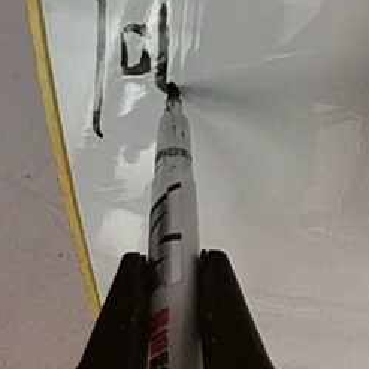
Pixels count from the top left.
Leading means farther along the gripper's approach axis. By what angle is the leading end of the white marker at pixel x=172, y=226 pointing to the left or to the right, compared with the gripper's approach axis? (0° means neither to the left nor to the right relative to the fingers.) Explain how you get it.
Ends: upper x=172, y=84; lower x=173, y=368
Axis, lower to upper (right, down, forward): [-0.02, -0.71, 0.71]
Fingers: [-0.01, -0.71, 0.70]
Result: 0 deg
